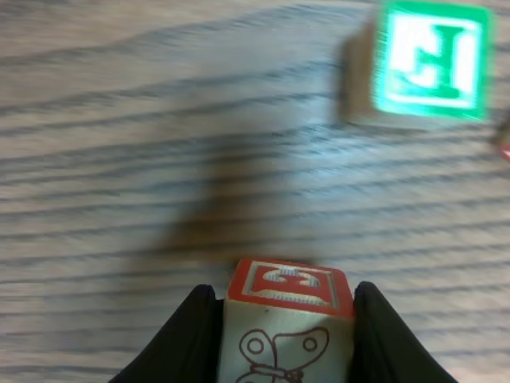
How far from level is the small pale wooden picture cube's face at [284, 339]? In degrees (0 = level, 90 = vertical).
4 degrees
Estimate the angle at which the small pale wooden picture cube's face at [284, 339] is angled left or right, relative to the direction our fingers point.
0 degrees
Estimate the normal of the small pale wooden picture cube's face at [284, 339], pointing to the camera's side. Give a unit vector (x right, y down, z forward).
(-0.05, 0.04, -1.00)
